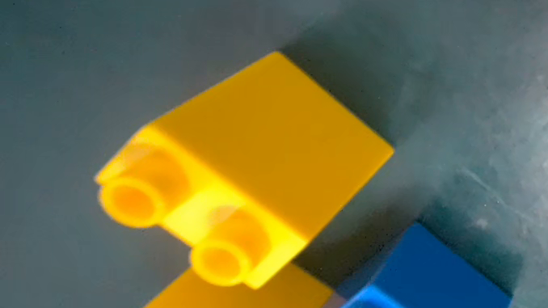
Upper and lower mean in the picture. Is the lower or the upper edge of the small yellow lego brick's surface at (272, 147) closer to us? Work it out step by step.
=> Normal (right, down, forward): x=0.37, y=-0.42, z=-0.83
Result: the lower edge
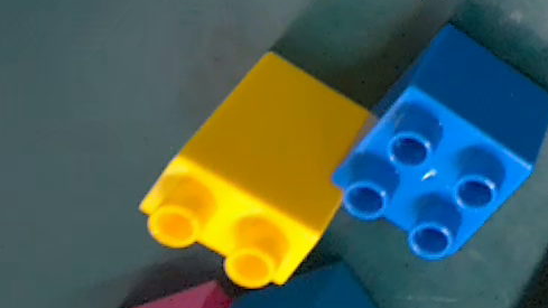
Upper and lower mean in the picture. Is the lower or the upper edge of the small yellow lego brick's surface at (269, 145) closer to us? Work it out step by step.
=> Normal (right, down, forward): x=0.29, y=-0.41, z=-0.87
Result: the lower edge
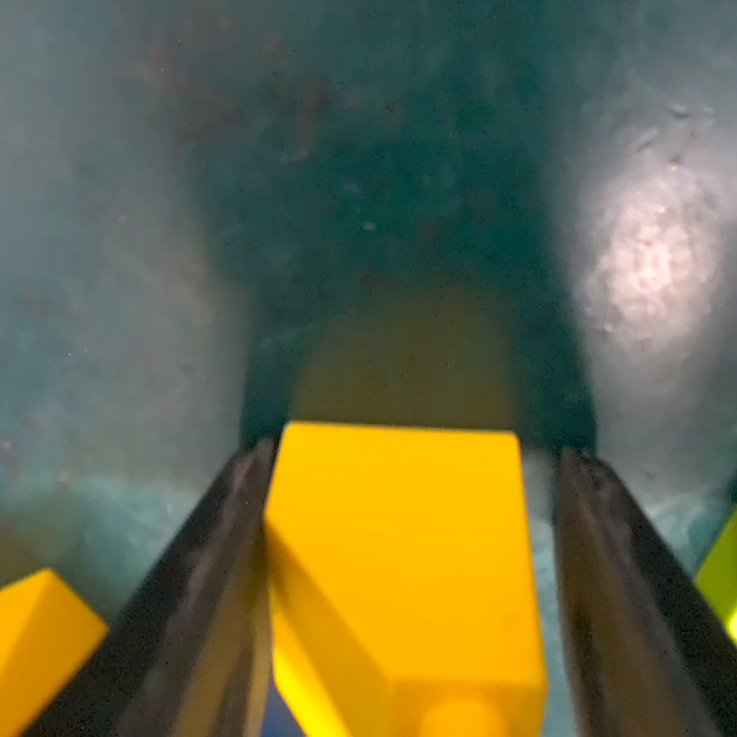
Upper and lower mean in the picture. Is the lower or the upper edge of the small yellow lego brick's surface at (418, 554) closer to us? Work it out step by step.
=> Normal (right, down, forward): x=-0.02, y=-0.65, z=-0.76
Result: the lower edge
